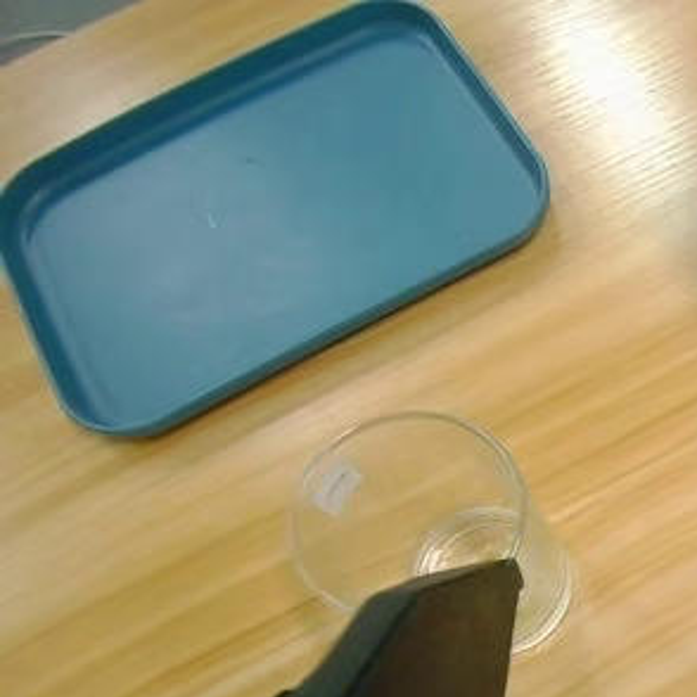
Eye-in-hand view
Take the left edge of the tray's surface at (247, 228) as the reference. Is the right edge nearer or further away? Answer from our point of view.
Nearer
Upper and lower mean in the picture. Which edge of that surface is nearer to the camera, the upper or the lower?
The lower edge
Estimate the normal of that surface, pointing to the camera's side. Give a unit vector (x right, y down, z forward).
x=-0.41, y=-0.50, z=-0.76
